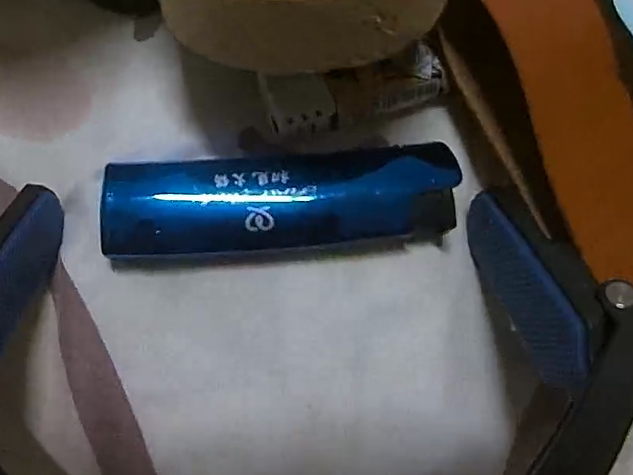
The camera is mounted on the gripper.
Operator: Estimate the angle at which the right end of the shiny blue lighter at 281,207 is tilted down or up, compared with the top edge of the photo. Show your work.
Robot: Ends: right 463,187; left 98,212
Result: 4° up
